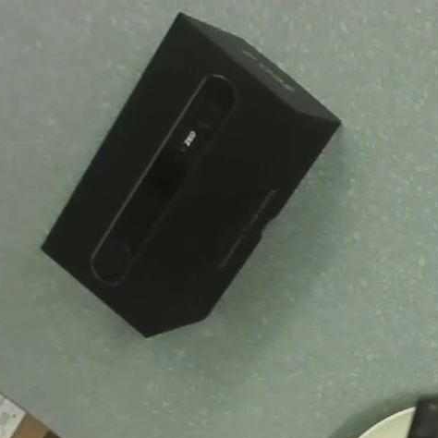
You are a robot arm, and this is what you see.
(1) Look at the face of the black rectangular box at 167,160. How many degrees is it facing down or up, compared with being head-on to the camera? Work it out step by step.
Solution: Normal (right, down, forward): [-0.51, 0.06, -0.86]
Result: 0°
